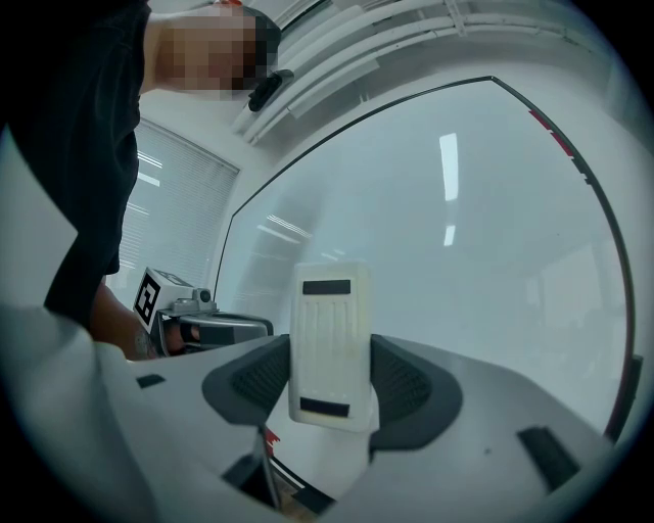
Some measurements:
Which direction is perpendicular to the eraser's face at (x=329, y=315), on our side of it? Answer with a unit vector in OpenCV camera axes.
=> x=-0.24, y=-0.32, z=-0.92
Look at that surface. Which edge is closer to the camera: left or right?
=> right
